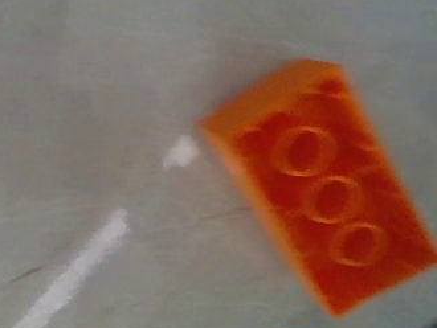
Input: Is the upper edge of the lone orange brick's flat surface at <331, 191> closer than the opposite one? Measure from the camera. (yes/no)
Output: Yes.
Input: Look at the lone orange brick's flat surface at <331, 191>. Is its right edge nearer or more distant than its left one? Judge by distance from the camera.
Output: More distant.
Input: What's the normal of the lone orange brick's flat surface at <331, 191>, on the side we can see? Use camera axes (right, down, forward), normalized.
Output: x=0.35, y=0.23, z=-0.91
